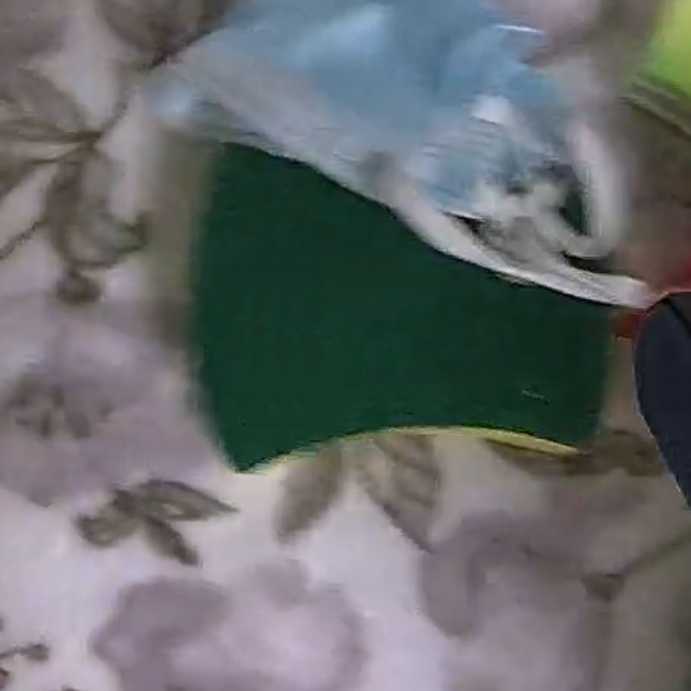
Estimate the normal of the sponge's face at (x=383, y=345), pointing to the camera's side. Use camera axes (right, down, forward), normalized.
(0.11, 0.02, -0.99)
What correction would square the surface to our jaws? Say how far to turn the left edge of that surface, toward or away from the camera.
turn it away from the camera by 2 deg
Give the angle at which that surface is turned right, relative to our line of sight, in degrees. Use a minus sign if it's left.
8
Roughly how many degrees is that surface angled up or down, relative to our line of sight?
down by 1 deg
